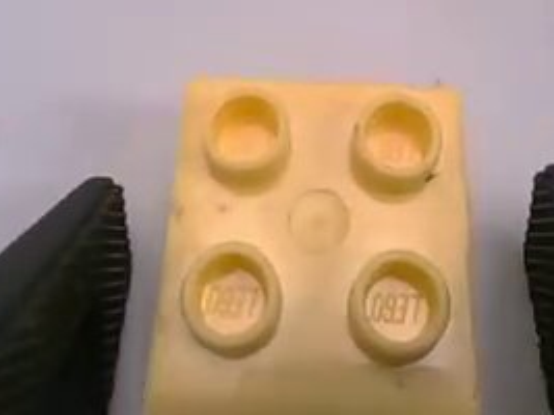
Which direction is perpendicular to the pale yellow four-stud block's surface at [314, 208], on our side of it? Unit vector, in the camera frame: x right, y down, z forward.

(-0.05, -0.17, -0.98)

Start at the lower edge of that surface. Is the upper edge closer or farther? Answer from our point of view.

farther

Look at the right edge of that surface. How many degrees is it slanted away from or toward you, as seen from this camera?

toward me by 1°

